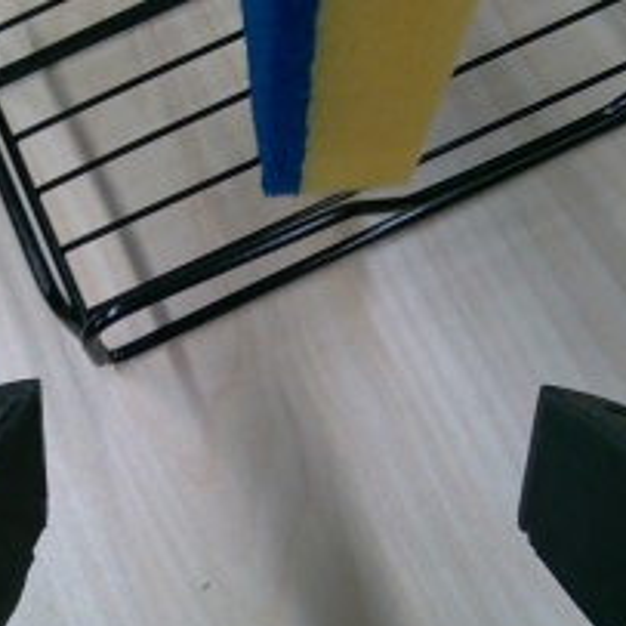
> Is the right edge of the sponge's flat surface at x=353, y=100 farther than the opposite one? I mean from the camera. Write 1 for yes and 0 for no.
1
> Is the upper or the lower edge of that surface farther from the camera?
lower
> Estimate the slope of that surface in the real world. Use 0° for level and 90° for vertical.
89°
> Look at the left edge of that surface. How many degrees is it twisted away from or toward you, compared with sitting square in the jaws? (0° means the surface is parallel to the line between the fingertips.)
toward by 4°
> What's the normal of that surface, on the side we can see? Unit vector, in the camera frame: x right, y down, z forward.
(0.12, 0.93, -0.35)
